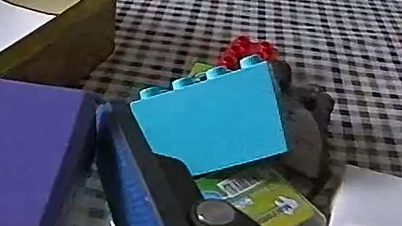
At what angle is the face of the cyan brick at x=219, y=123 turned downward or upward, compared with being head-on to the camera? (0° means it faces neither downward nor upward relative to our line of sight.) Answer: Downward by 1°
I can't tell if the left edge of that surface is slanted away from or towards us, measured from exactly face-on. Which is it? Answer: Away from us
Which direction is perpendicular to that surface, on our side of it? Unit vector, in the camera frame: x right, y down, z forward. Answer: x=-0.22, y=0.00, z=-0.98
